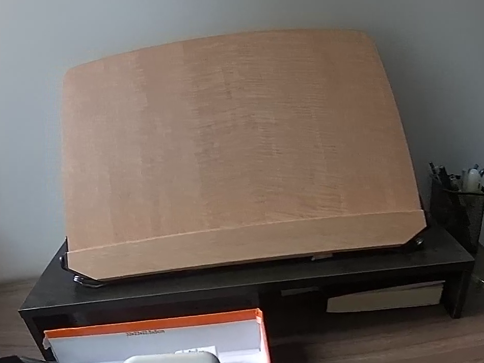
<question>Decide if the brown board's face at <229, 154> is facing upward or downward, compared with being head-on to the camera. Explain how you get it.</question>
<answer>Normal (right, down, forward): x=-0.01, y=-0.27, z=-0.96
Result: Up</answer>
